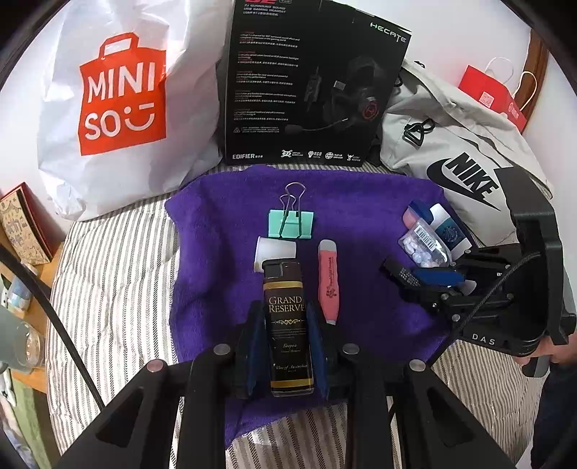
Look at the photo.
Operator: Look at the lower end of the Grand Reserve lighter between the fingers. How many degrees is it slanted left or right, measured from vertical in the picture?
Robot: 6° right
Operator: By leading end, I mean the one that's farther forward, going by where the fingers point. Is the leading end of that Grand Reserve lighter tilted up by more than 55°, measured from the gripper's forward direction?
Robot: no
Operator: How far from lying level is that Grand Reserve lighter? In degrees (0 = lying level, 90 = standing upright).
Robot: 3°
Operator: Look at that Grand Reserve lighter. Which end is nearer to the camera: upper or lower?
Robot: lower
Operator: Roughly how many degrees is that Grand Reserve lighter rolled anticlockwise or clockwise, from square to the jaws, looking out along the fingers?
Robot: 8° anticlockwise
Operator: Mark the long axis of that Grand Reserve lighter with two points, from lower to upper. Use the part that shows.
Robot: (x=294, y=396) and (x=280, y=258)
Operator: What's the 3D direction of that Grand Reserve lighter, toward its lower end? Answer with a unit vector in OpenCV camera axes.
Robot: [0.10, 0.83, -0.54]
